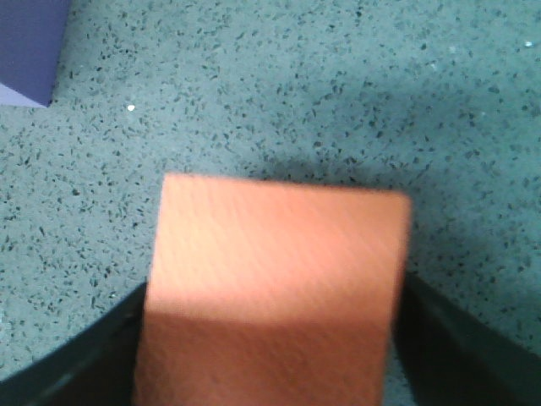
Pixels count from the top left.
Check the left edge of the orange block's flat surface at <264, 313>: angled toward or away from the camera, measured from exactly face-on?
away from the camera
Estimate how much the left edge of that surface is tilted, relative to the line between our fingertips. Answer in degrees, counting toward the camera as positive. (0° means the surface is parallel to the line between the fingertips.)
-7
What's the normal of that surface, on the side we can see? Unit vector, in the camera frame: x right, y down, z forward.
(-0.14, -0.06, -0.99)
